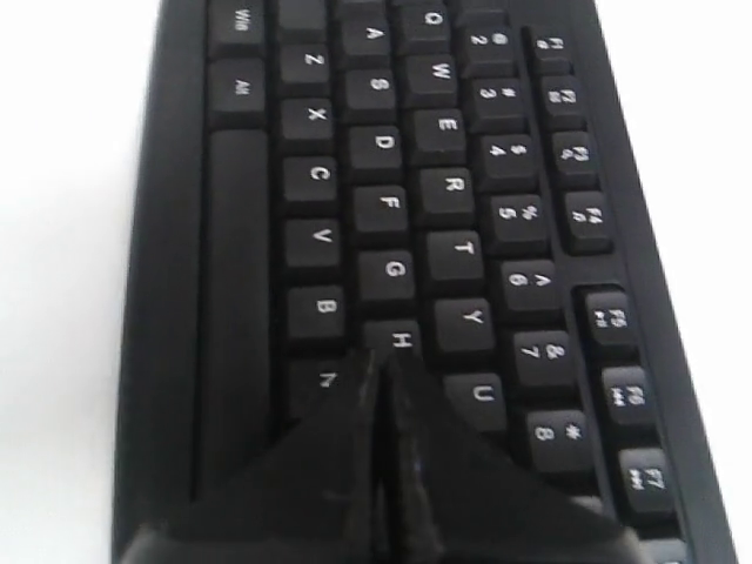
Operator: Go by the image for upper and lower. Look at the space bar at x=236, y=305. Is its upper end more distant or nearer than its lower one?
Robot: More distant.
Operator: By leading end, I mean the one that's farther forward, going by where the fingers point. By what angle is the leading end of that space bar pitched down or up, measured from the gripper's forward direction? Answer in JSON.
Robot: {"direction": "up", "degrees": 50}
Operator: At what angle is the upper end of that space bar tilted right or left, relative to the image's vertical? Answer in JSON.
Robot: {"direction": "right", "degrees": 1}
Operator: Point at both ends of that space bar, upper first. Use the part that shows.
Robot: x=237, y=129 and x=233, y=491
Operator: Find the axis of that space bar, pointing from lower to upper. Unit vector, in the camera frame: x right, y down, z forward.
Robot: [-0.07, -0.95, 0.30]
